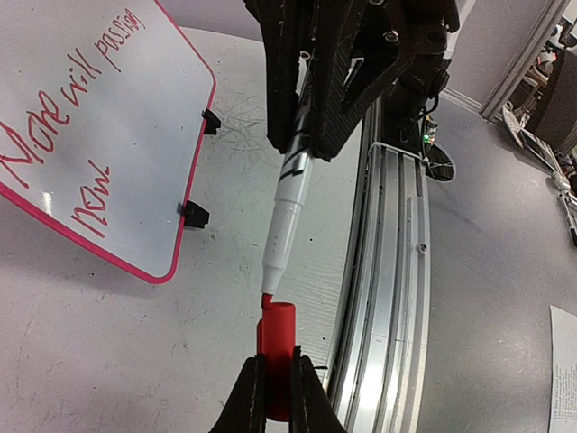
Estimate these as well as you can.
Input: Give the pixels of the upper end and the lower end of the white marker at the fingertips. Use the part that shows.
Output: (307, 103) and (270, 294)
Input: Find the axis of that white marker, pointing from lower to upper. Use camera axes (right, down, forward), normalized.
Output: [0.19, -0.98, 0.08]
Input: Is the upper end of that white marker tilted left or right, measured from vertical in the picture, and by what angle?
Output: 11 degrees right
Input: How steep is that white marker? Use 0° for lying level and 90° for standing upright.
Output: 30 degrees
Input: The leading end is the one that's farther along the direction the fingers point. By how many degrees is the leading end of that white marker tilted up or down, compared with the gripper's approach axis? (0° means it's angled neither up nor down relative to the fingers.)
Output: 59 degrees up
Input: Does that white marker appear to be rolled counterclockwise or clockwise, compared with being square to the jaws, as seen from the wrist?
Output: Clockwise
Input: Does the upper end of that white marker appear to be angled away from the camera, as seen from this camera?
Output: Yep
